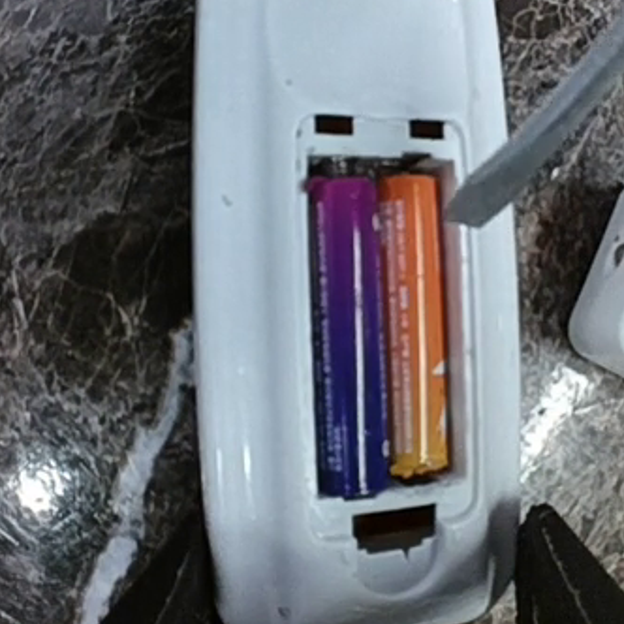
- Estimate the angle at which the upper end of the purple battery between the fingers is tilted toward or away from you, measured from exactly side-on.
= toward me by 4 degrees
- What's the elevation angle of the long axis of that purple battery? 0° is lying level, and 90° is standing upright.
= 1 degree
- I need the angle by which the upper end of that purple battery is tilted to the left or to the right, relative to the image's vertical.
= to the left by 3 degrees
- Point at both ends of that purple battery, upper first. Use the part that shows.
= [343, 178] and [357, 497]
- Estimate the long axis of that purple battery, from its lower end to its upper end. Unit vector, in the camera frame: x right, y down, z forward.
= (-0.04, -1.00, -0.03)
